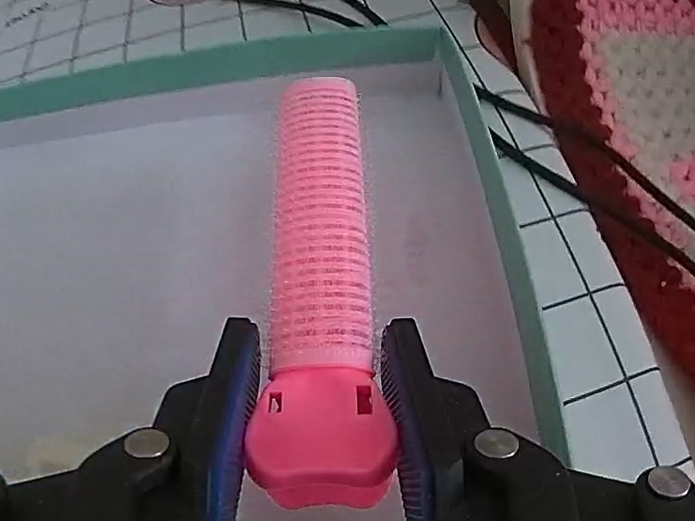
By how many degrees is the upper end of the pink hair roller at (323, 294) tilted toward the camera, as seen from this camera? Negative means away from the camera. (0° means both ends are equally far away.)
-33

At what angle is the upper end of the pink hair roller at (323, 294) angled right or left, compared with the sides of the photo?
Left by 1°.

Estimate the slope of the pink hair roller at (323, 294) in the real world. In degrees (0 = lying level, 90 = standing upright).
0°.

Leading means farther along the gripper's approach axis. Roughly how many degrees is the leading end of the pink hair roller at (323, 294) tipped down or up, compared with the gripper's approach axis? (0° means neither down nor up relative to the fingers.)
Up by 36°.

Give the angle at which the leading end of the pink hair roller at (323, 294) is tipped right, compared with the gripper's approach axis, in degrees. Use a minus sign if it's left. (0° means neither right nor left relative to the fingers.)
0

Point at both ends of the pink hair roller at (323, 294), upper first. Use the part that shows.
(320, 79) and (325, 509)

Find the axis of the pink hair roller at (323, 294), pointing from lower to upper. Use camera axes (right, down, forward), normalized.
x=-0.04, y=-0.85, z=0.52

